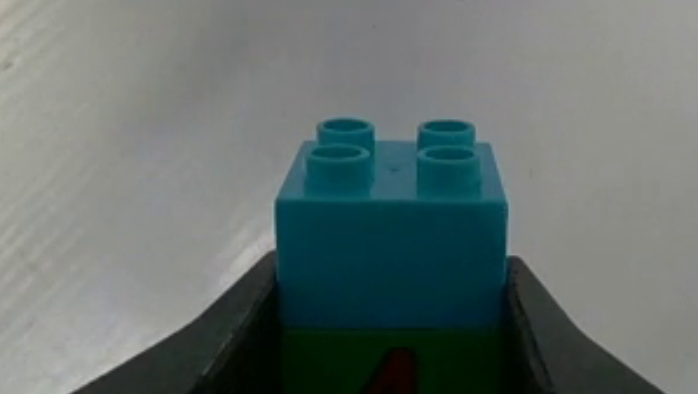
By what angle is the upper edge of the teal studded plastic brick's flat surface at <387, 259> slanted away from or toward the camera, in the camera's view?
23 deg toward the camera
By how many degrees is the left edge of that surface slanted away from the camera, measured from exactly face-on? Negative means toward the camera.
2
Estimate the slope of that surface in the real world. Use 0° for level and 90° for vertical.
19 deg
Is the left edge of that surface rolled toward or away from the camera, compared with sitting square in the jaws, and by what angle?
2 deg toward the camera
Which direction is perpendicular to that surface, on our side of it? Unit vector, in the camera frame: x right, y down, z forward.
[-0.07, 0.32, -0.94]
